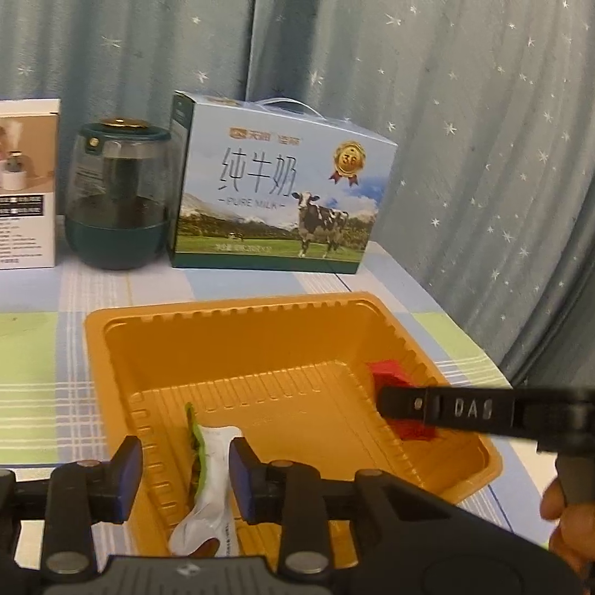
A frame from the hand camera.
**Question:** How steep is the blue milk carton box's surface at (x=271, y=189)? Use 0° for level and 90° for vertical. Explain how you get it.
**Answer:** Normal (right, down, forward): [0.41, 0.53, -0.74]
Up: [0.29, -0.82, -0.50]
Result: 87 degrees

